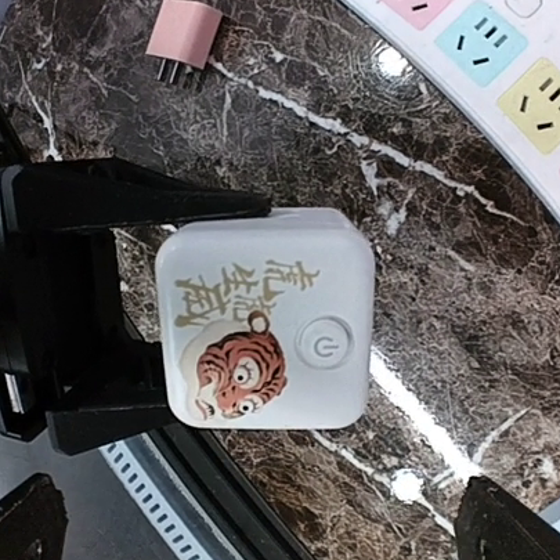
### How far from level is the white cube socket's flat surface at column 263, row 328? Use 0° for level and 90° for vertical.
27 degrees

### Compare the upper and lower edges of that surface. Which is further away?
lower

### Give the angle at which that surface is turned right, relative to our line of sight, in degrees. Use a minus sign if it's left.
-4

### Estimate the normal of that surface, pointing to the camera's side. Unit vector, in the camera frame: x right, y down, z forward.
x=-0.03, y=0.25, z=-0.97

